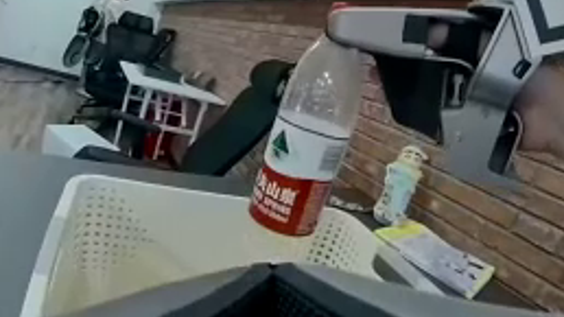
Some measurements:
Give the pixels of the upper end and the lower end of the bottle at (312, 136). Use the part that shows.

(341, 40) and (280, 233)

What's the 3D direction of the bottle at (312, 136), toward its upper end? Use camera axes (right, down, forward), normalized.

(0.28, -0.92, -0.26)

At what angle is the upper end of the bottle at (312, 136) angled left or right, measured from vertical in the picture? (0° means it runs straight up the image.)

right by 17°

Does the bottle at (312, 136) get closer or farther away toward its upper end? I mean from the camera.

closer

